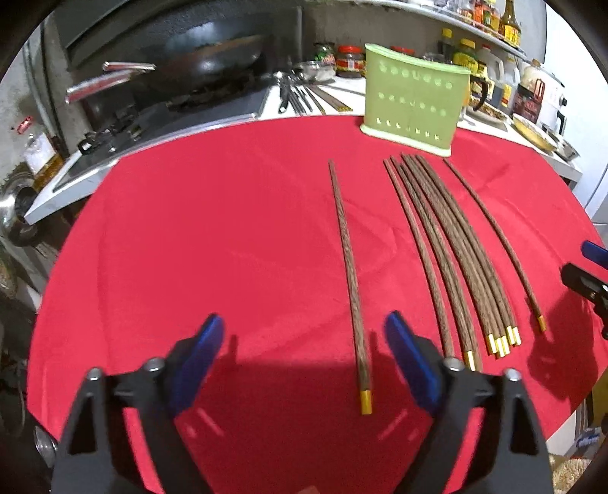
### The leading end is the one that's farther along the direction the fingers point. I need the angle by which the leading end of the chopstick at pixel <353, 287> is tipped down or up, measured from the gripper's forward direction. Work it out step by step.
Ends: upper <330, 160>; lower <366, 414>
Axis, lower to upper (right, down, forward): (-0.03, -0.80, 0.61)
Fingers: (-0.01, -0.23, 0.97)
Result: 40° up

